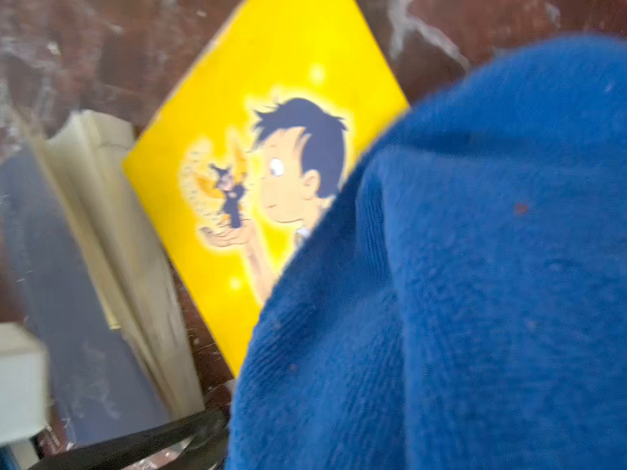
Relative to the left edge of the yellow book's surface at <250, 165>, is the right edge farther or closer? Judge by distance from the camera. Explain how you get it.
Normal (right, down, forward): (-0.49, 0.09, -0.87)
Result: closer

